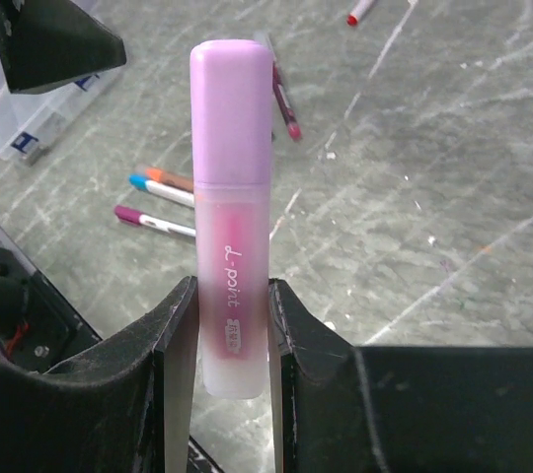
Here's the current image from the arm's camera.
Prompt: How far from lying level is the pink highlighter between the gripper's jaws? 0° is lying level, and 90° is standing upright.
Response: 32 degrees

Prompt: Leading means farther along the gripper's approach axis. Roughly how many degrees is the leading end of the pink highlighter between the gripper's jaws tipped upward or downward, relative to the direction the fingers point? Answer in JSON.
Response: {"direction": "up", "degrees": 55}

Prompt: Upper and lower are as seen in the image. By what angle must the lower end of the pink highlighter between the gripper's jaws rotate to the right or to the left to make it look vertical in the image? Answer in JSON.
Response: {"turn": "left", "degrees": 1}

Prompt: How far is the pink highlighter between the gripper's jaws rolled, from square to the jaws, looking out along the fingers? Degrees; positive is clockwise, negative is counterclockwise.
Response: 0

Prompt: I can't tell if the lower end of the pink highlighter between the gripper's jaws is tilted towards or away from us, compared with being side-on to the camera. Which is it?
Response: away

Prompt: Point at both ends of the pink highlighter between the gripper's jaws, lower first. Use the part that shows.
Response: (x=237, y=399) and (x=230, y=39)

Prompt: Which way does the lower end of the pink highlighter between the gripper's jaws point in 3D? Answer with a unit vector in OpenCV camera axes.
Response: x=0.00, y=0.96, z=0.27

